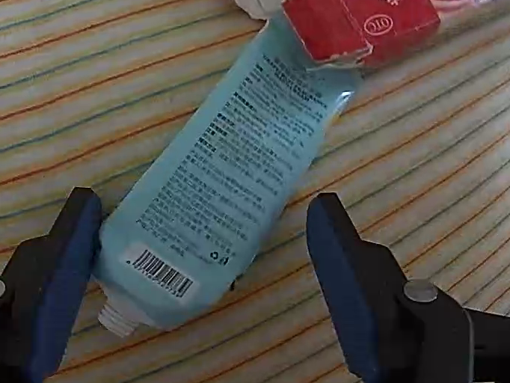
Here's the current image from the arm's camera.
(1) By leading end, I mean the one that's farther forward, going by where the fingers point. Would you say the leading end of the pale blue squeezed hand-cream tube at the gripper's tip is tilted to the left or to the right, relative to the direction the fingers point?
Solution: to the right
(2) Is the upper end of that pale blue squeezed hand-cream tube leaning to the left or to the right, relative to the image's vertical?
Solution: to the right
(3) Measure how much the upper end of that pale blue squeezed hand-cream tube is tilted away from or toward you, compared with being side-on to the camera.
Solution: 18° away from me
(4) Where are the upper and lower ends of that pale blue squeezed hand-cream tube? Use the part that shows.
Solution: <315, 41> and <113, 332>
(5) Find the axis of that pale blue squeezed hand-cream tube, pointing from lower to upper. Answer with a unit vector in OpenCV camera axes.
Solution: (0.51, -0.80, 0.31)
